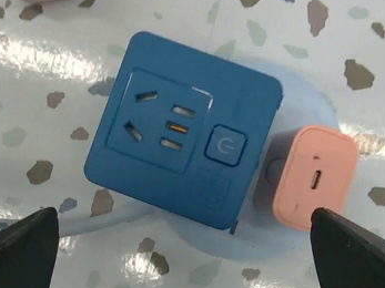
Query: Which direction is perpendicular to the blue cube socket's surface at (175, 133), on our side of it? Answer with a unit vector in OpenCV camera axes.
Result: (-0.01, -0.04, -1.00)
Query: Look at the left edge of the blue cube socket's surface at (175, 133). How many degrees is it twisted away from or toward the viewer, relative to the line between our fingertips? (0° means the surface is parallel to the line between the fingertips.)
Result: 1° away from the viewer
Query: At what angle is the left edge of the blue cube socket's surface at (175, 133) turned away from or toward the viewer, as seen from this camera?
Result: 3° away from the viewer
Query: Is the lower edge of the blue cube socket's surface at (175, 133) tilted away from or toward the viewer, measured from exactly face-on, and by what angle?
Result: 4° toward the viewer
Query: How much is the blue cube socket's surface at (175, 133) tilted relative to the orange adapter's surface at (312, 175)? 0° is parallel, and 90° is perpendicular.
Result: 2°
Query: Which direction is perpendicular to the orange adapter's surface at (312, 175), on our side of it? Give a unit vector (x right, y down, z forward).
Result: (0.03, -0.04, -1.00)
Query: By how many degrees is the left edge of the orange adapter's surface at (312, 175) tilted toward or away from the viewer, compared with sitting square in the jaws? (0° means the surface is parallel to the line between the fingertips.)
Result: 1° toward the viewer
